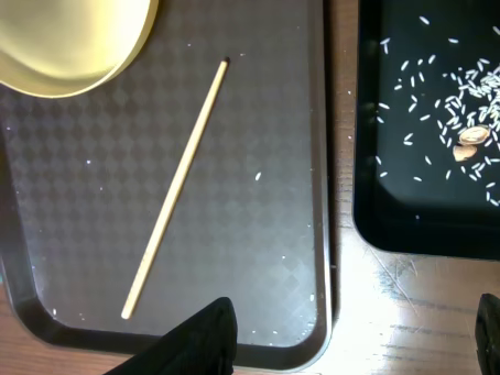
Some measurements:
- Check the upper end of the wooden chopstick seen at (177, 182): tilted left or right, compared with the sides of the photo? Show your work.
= Ends: upper (226, 58); lower (125, 318)
Result: right
